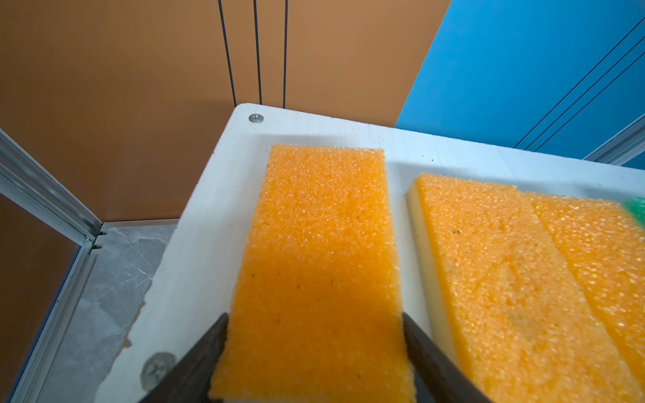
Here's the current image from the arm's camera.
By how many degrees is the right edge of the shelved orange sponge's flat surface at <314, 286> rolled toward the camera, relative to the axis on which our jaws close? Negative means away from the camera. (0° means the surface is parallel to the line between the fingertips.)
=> -2
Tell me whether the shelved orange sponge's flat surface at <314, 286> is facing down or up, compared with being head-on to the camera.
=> Up
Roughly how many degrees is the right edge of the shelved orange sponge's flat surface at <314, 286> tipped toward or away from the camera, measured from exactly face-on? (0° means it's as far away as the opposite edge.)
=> Away by 3 degrees
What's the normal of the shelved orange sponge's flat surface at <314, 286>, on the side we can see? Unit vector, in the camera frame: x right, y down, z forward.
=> (0.08, -0.54, -0.84)
